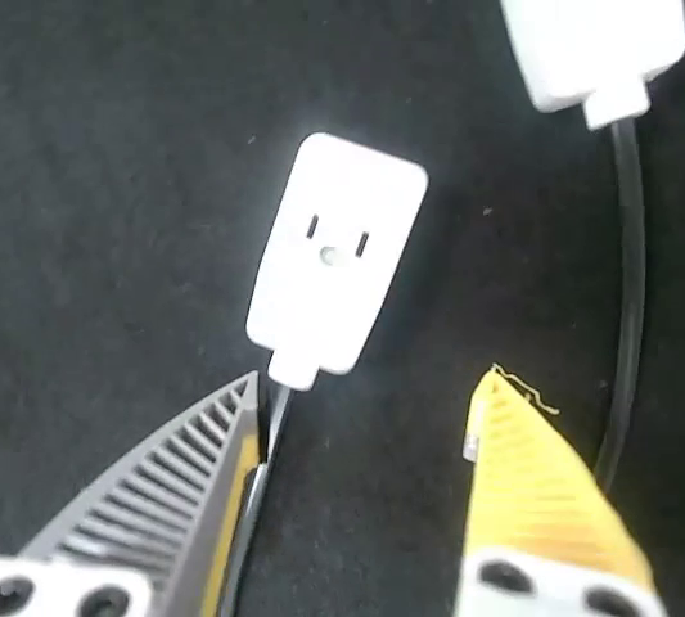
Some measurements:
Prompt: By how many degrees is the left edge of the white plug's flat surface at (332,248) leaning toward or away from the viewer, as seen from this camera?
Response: 7 degrees away from the viewer

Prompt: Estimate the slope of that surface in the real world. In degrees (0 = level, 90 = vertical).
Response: 1 degree

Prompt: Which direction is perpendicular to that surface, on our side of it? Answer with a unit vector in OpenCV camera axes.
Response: [-0.10, 0.09, -0.99]

